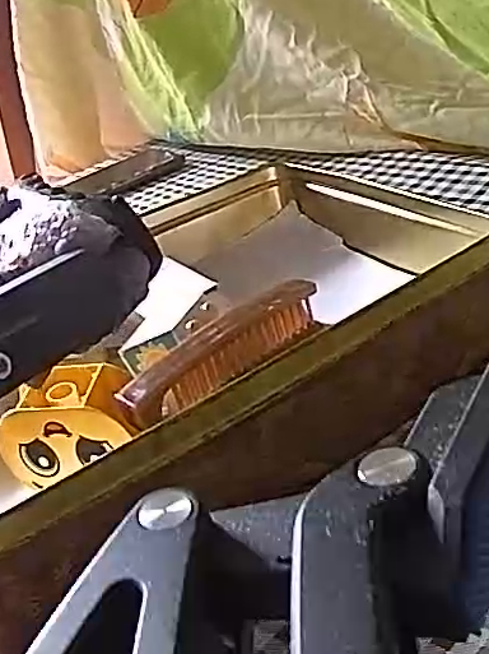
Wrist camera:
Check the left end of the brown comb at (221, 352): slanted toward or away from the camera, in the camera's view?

Toward.

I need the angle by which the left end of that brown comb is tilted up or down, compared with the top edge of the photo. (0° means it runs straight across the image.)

Down by 32°.

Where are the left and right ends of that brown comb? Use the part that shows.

(126, 413) and (318, 291)

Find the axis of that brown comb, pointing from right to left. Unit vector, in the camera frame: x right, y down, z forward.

(-0.75, 0.45, -0.49)

